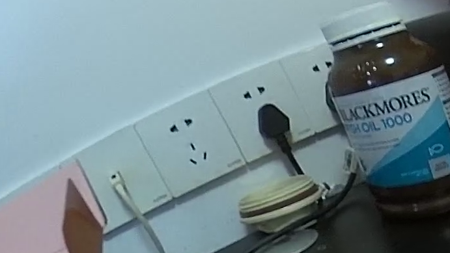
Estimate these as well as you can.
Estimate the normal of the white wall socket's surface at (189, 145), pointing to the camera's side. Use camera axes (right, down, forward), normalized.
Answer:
x=0.17, y=-0.08, z=-0.98
